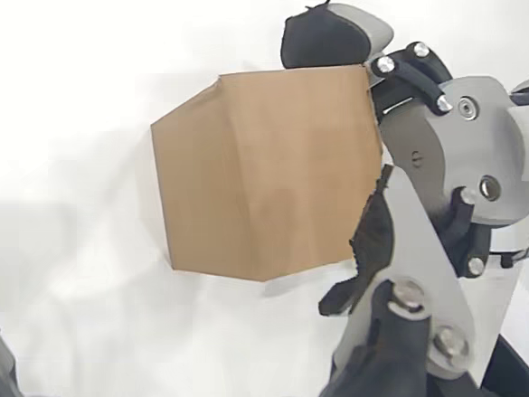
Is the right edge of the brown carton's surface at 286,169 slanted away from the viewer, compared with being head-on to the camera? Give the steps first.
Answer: Normal (right, down, forward): [0.52, -0.05, -0.85]
Result: Yep
